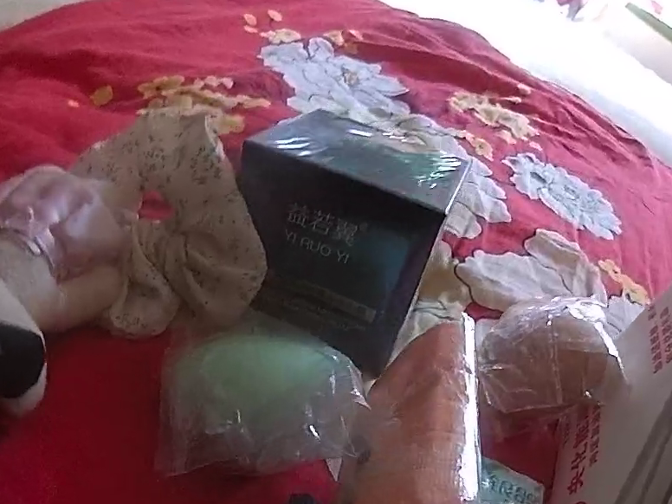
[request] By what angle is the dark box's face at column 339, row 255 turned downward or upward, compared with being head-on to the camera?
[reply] 22° down
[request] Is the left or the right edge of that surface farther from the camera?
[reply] left
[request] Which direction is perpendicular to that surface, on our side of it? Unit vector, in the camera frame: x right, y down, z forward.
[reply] [-0.30, 0.36, -0.88]
